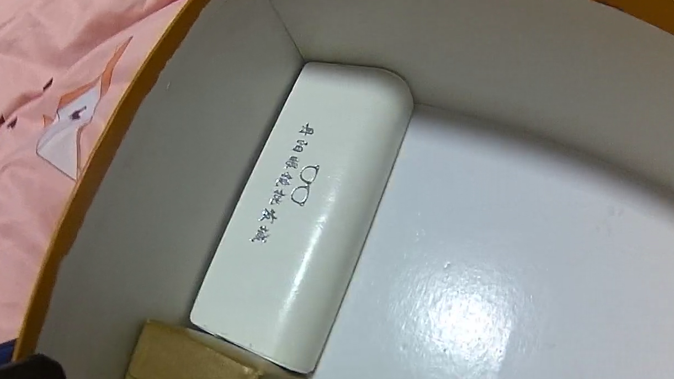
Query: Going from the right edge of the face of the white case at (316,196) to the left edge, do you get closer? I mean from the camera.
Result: No
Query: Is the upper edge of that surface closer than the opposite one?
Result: No
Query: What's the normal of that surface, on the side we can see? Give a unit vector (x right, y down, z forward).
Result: (-0.17, -0.45, -0.88)
